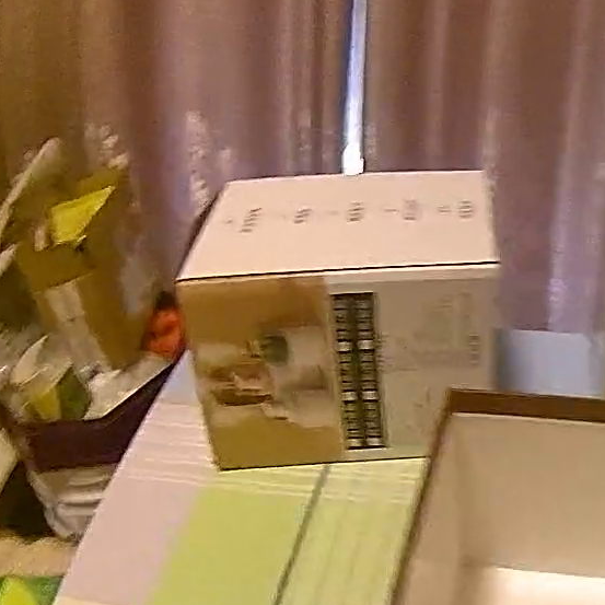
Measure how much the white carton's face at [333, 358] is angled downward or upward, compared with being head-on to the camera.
down by 34 degrees
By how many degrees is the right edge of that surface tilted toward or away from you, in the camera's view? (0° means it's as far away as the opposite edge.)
toward by 6 degrees
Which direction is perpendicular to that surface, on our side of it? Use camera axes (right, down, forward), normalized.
x=-0.12, y=0.51, z=-0.85
